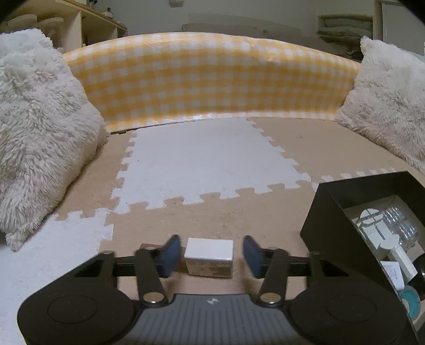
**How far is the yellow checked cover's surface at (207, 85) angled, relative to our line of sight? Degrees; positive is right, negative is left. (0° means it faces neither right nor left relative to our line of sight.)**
10

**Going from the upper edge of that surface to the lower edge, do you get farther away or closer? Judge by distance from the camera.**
farther away

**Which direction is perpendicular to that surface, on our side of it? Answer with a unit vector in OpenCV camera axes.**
[0.18, 0.73, -0.66]

